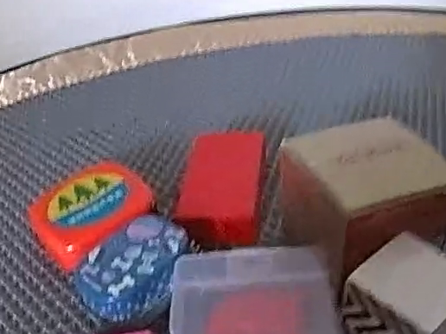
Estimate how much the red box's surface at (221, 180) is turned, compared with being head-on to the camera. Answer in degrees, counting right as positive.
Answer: -4
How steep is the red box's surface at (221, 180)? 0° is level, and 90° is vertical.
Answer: 1 degree
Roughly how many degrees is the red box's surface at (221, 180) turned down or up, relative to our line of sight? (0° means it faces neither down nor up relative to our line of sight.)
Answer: up by 51 degrees
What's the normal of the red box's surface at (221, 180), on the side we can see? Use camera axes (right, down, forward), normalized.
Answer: [-0.04, -0.79, -0.61]
